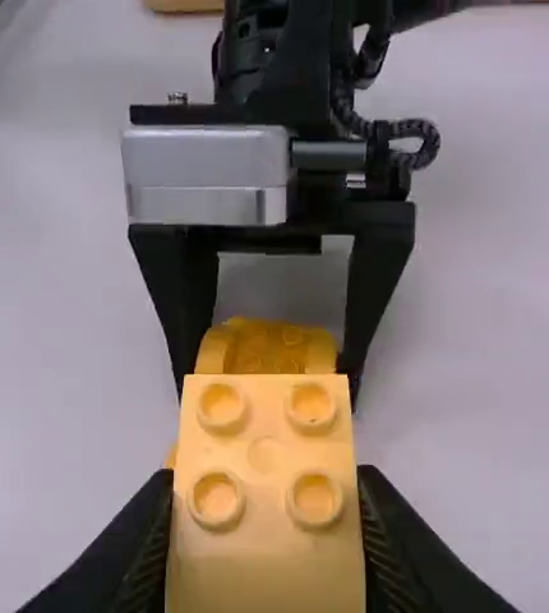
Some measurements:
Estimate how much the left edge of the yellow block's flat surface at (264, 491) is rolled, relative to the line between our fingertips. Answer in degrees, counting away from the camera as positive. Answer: 0
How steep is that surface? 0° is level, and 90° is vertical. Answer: 4°
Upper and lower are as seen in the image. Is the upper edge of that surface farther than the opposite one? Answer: yep
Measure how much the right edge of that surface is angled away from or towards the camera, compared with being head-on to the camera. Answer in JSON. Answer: {"direction": "towards", "degrees": 1}
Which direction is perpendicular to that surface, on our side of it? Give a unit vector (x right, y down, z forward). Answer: x=-0.01, y=-0.53, z=-0.85
